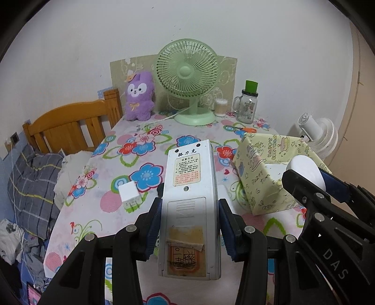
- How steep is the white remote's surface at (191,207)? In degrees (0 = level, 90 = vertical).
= 24°.
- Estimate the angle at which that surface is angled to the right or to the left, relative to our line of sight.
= 19° left.
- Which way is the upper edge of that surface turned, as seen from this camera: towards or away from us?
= Away.
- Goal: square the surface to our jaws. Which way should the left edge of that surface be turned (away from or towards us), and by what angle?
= Turn it 20° towards us.
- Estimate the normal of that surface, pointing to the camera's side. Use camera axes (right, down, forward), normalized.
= [-0.34, -0.61, -0.71]
